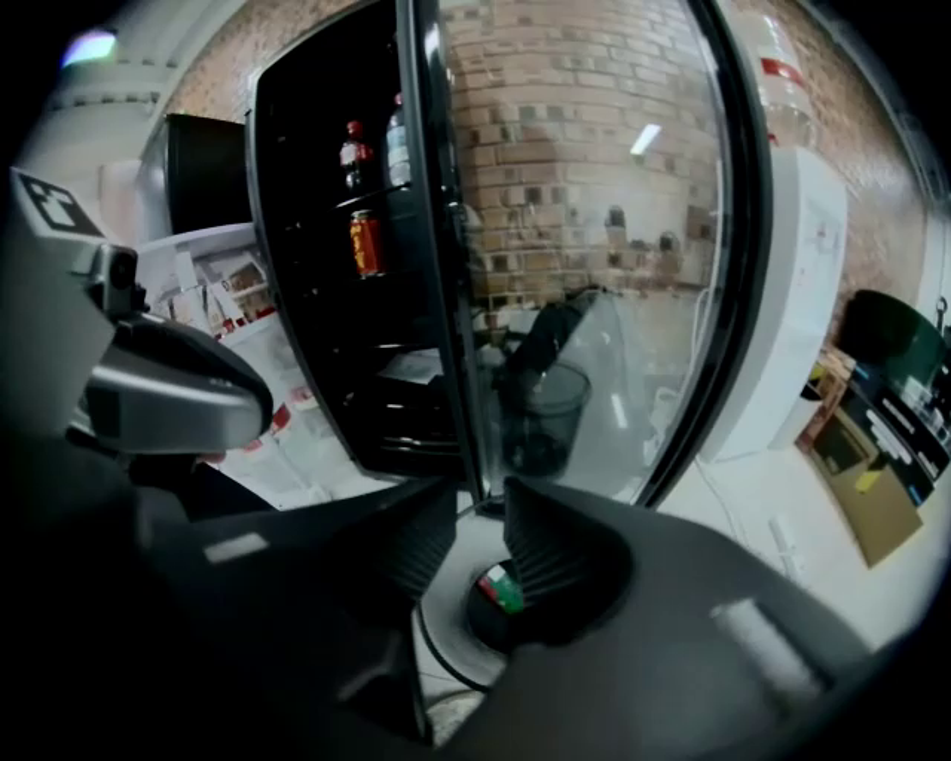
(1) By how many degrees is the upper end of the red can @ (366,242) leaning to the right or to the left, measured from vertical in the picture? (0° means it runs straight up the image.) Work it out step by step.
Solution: Ends: upper (363,211); lower (370,273)
Result: 6 deg to the left
